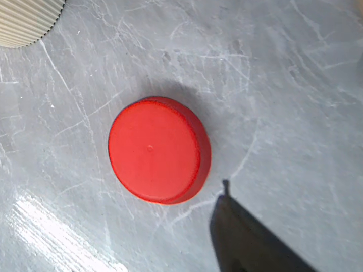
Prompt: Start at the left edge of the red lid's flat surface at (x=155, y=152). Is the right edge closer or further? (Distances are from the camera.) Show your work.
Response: Normal (right, down, forward): [-0.14, 0.02, -0.99]
Result: Closer

